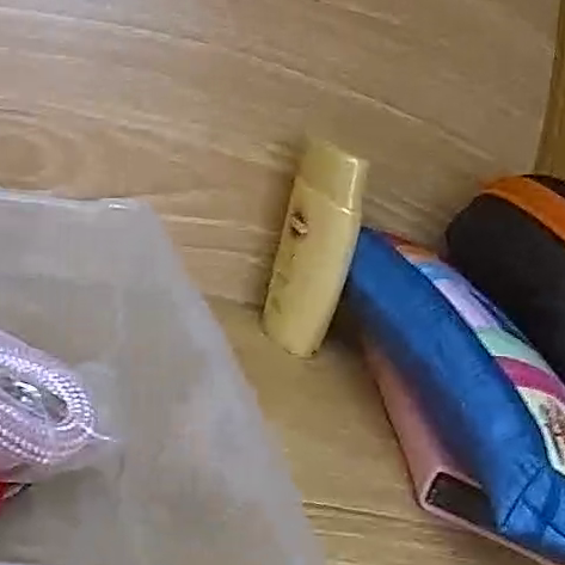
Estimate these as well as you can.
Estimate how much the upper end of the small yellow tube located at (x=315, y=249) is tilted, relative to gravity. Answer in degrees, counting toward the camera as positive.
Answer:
0
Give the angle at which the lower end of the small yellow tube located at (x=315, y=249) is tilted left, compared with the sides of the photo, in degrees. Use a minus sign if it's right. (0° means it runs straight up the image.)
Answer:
13
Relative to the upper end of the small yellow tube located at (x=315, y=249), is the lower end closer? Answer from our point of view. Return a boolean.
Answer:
False
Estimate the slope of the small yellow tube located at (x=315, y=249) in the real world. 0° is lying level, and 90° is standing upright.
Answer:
88 deg.
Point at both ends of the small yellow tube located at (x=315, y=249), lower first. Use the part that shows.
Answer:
(x=288, y=353) and (x=336, y=144)
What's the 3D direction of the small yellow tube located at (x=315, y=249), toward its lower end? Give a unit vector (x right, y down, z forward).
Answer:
(-0.28, 0.91, 0.30)
